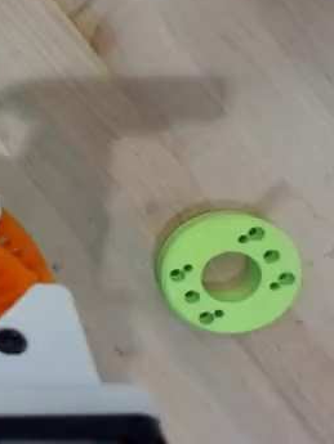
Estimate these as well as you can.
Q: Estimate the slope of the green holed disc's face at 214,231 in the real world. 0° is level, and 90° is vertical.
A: 1 deg.
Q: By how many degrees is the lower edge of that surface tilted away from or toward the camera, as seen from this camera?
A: Away by 14 deg.
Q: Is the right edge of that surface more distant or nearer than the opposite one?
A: More distant.
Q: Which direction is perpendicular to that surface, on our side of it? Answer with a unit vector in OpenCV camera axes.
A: x=0.23, y=0.22, z=-0.95
